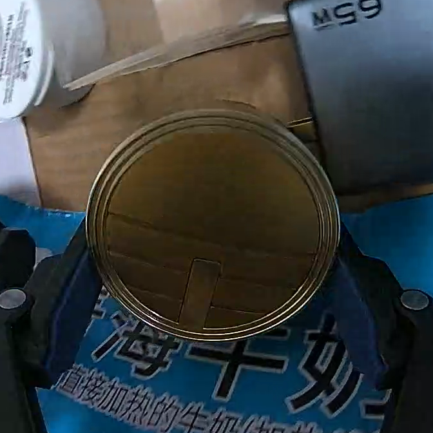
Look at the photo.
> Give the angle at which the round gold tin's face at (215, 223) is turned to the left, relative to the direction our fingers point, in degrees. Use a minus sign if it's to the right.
6
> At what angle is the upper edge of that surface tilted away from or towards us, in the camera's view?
18 degrees towards
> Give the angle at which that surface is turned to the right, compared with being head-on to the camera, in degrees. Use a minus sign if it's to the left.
-6
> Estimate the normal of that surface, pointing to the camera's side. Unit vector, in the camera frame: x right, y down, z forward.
x=-0.09, y=0.29, z=-0.95
